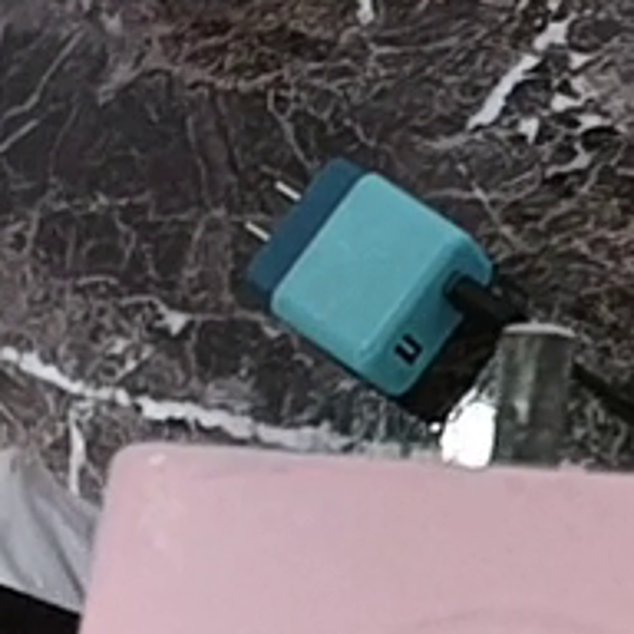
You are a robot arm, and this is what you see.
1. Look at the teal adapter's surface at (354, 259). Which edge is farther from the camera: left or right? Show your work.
Normal (right, down, forward): [-0.40, -0.34, -0.85]
Result: The left edge
